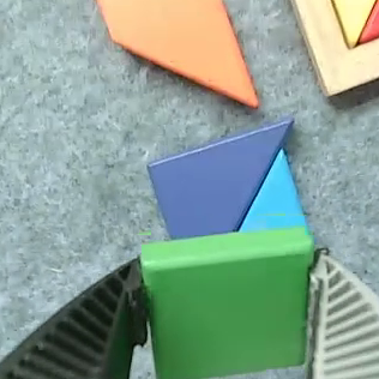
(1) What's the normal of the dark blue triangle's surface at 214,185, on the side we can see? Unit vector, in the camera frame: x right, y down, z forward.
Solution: [-0.12, 0.13, -0.98]
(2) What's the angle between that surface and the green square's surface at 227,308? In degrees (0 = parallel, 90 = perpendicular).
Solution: 16 degrees.
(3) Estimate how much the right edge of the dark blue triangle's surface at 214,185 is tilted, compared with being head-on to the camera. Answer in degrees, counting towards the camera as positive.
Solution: 4
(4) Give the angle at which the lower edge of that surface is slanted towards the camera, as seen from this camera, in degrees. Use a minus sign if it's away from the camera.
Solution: -7
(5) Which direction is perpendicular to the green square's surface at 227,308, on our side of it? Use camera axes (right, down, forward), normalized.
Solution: [0.04, 0.37, -0.93]
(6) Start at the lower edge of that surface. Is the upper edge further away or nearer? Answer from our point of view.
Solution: Nearer.
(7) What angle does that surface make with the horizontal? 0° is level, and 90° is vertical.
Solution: 18 degrees.
